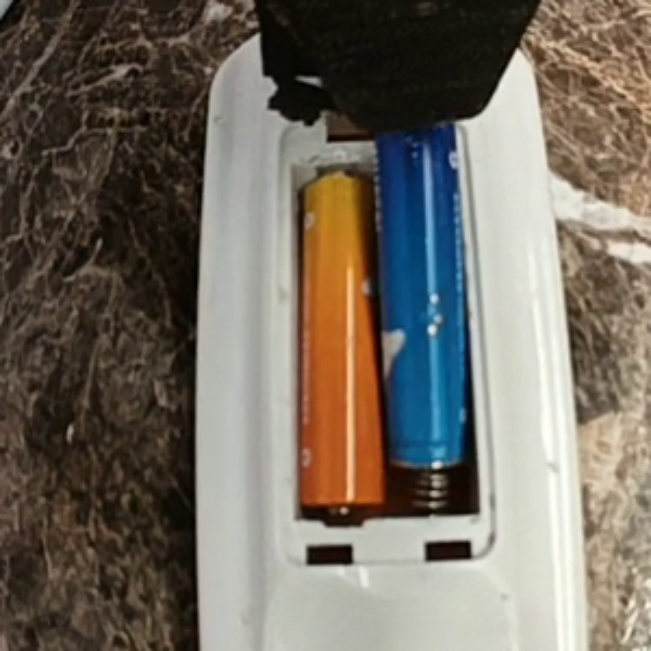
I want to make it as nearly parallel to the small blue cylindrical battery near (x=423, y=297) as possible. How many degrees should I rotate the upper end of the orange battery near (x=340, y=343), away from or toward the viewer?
turn it 7 degrees toward the viewer

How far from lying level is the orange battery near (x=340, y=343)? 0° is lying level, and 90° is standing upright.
0 degrees

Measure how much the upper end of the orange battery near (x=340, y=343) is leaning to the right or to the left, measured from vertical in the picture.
1 degree to the left

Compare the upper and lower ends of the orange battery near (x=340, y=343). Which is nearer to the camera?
the lower end

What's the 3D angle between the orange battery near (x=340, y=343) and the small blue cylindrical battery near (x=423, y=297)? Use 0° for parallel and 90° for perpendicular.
7 degrees

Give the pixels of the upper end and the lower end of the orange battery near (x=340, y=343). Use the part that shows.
(x=337, y=174) and (x=345, y=513)

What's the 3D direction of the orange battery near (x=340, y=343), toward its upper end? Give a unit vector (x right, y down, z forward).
x=-0.02, y=-0.96, z=0.28

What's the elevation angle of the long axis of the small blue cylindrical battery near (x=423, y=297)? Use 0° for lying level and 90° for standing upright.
7 degrees

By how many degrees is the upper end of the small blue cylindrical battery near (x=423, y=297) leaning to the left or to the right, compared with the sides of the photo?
2 degrees to the left

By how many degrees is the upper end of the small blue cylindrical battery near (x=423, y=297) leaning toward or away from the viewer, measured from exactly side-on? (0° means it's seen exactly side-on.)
11 degrees away from the viewer

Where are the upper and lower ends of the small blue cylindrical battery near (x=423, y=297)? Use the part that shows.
(x=415, y=127) and (x=430, y=468)

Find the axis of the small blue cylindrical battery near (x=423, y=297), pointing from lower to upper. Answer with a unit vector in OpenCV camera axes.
x=-0.02, y=-0.99, z=0.15

